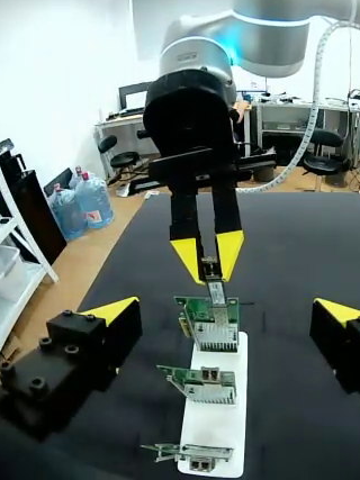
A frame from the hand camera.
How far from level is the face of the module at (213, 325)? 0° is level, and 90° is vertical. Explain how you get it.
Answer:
Normal (right, down, forward): (-0.22, 0.61, -0.76)
Up: (-0.18, -0.75, -0.64)
Result: 86°
